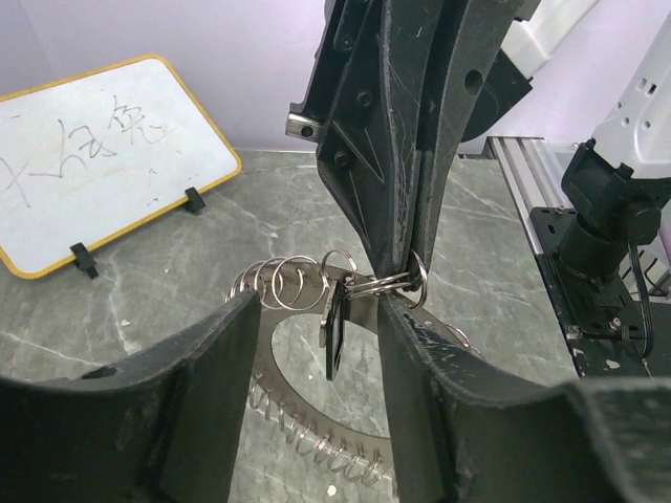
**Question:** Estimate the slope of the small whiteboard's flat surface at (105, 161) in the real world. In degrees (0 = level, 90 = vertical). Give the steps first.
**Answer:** Normal (right, down, forward): x=0.41, y=-0.32, z=-0.85
Up: x=0.00, y=-0.71, z=-0.71
Result: 34 degrees.

